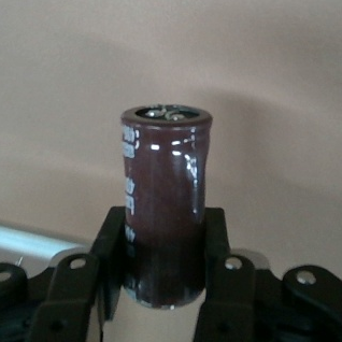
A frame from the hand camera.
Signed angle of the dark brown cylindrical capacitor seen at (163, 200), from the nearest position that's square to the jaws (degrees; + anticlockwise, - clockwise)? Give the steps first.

Ends: lower (160, 308); upper (165, 104)
Axis, upper to lower (right, down, forward): [-0.02, 0.93, 0.36]
Fingers: [0.05, -0.28, 0.96]
Result: -3

